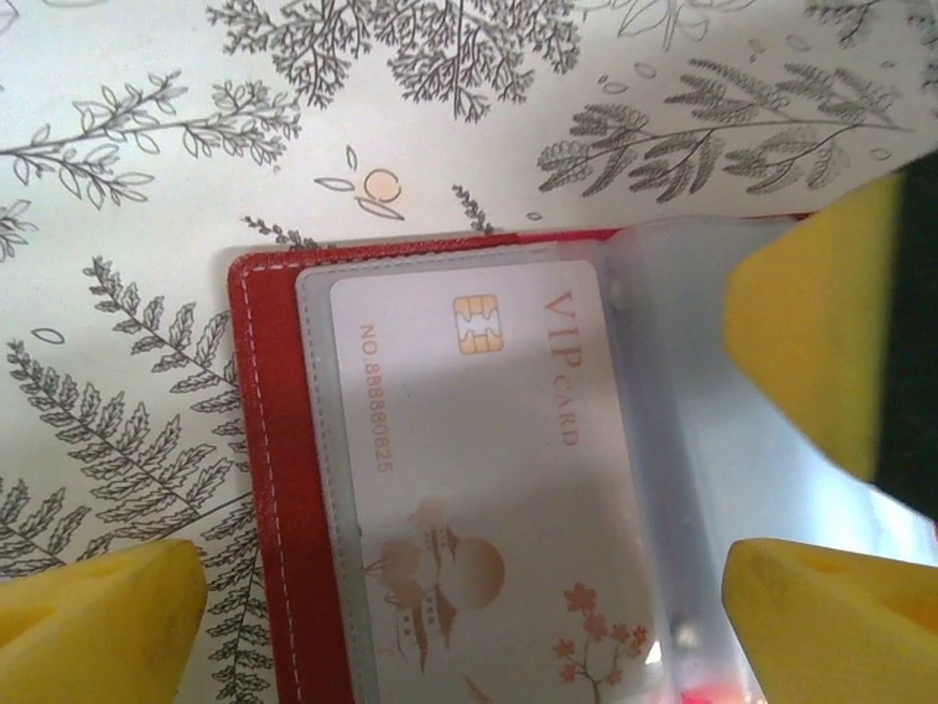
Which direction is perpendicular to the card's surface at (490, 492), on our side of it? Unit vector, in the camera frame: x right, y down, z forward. [0.21, -0.16, -0.96]
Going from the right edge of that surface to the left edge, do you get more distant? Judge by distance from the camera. No
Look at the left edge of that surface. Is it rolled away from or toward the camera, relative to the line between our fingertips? Toward
